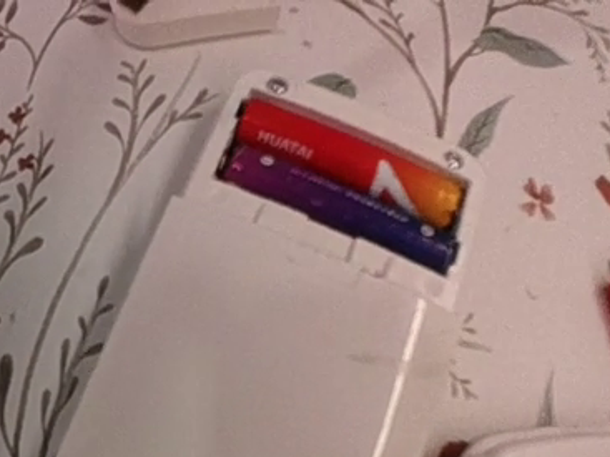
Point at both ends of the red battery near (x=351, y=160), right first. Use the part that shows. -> (x=459, y=210) and (x=240, y=117)
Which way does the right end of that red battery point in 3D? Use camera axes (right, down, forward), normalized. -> [0.93, 0.38, 0.03]
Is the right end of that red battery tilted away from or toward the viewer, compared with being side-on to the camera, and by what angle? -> 4° away.
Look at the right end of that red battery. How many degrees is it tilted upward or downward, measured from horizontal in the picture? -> 23° down.
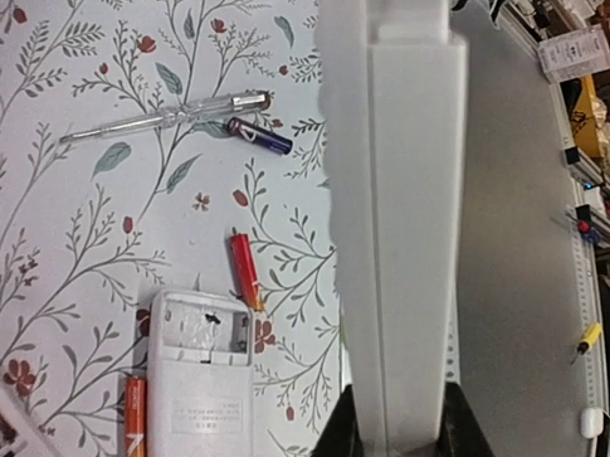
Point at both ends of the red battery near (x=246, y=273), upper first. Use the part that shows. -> (x=237, y=233) and (x=255, y=312)
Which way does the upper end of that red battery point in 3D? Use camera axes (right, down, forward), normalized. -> [-0.22, -0.97, 0.12]
